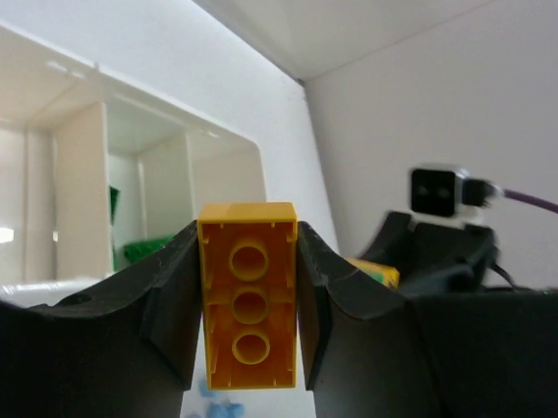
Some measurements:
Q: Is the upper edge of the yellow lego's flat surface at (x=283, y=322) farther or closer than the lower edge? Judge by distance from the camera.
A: Closer
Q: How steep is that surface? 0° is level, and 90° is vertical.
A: 64 degrees
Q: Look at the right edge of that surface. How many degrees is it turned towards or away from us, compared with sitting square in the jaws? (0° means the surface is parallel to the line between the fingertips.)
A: 3 degrees away from us
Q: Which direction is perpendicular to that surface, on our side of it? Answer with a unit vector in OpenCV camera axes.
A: (0.07, 0.23, -0.97)
